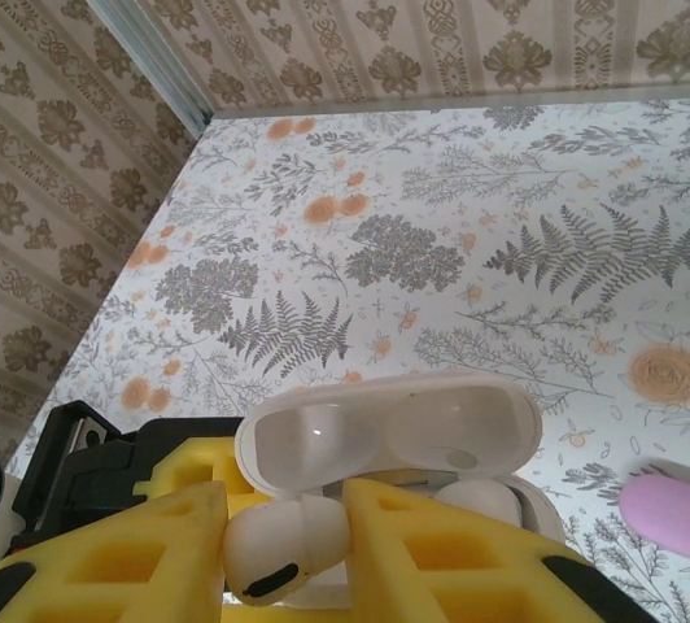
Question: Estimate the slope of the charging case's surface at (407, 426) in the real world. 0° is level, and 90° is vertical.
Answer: 44 degrees

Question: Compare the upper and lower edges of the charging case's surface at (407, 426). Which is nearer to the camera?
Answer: upper

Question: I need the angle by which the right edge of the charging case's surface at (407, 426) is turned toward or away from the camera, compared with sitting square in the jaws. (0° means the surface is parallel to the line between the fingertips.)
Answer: 7 degrees toward

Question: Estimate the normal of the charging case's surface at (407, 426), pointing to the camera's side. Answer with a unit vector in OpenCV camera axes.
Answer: x=0.00, y=0.17, z=-0.99

